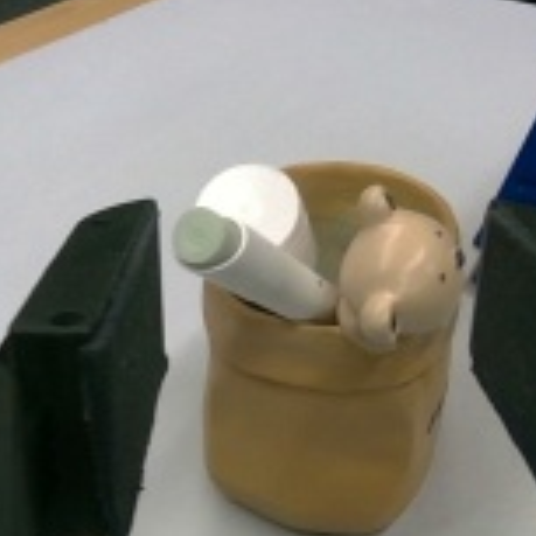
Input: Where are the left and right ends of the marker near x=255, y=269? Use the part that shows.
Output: x=175, y=224 and x=333, y=315
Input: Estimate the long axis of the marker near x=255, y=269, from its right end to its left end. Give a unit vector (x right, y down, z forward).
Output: (-0.41, -0.25, -0.88)
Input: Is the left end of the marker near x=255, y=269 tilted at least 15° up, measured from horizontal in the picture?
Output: yes
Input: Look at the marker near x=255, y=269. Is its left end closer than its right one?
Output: yes
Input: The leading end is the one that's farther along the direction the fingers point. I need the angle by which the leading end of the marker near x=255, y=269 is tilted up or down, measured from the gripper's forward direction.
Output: 31° down
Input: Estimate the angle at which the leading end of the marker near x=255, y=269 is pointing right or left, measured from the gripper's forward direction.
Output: 28° right
